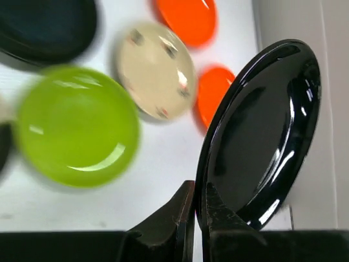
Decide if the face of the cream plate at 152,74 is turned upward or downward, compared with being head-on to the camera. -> Up.
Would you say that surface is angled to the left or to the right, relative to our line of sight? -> Right.
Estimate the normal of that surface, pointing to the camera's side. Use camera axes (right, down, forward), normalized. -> [0.63, -0.10, -0.77]
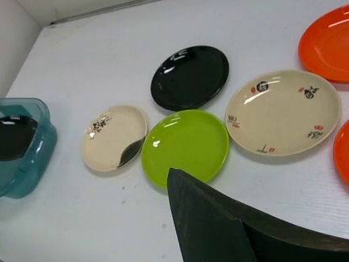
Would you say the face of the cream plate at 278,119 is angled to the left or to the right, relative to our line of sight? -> Left.
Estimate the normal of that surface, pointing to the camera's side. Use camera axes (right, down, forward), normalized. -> [-0.36, -0.50, -0.79]
